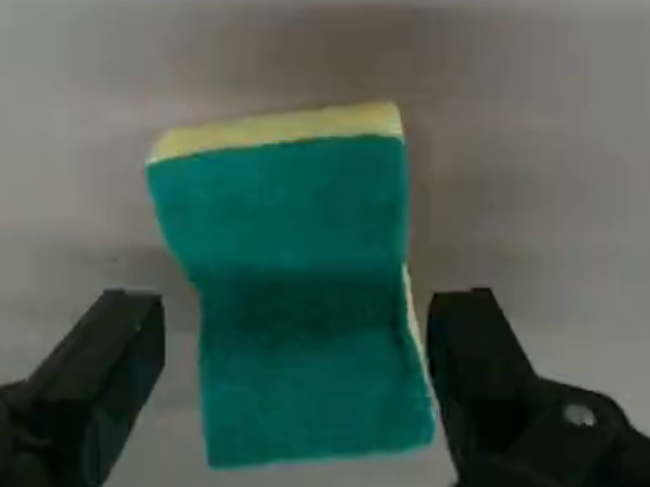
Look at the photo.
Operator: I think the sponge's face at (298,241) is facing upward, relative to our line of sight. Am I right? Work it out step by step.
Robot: Normal (right, down, forward): (-0.03, 0.52, -0.86)
Result: no
